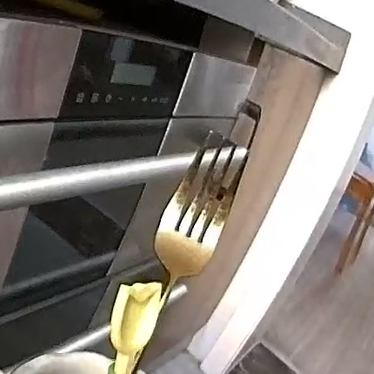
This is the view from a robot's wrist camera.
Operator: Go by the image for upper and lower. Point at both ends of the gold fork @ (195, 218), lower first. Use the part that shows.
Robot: (161, 298) and (225, 137)
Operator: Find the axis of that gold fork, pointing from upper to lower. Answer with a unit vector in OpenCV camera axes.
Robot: (-0.38, 0.91, -0.17)
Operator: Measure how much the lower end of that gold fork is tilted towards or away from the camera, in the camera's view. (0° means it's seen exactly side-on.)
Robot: 7 degrees towards the camera.
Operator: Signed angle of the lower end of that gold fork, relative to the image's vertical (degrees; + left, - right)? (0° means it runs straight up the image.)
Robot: 22
